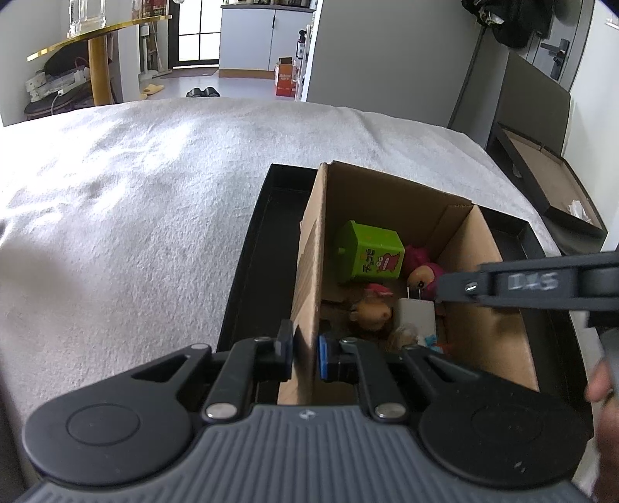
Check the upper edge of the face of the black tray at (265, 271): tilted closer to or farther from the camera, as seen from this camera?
Farther from the camera
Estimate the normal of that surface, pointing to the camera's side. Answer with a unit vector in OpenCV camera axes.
(0.19, -0.67, -0.72)
